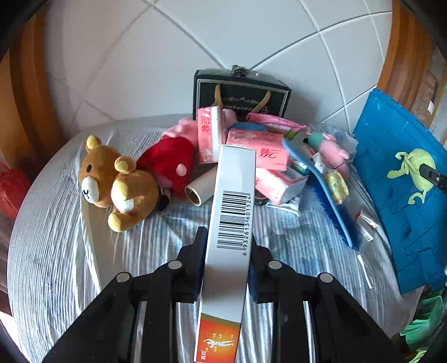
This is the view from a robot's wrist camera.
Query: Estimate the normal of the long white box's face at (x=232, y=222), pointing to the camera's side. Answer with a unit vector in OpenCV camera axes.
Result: x=0.04, y=-0.31, z=-0.95
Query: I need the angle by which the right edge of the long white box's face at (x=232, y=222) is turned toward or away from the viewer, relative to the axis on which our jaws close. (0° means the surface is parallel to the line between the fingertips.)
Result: Away by 2°
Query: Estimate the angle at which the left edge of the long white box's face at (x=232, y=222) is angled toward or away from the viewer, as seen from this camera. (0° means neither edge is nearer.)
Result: Toward by 5°
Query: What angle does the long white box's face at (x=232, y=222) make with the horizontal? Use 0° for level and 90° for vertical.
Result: 25°
